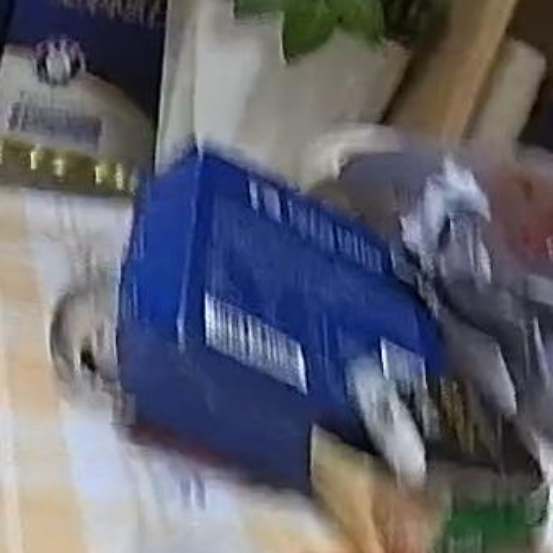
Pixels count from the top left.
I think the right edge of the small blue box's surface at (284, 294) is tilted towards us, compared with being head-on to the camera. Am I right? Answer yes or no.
No
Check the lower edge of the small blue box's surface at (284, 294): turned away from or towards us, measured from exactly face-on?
Towards us
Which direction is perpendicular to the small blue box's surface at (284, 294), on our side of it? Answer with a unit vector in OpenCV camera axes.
(0.54, -0.71, -0.44)
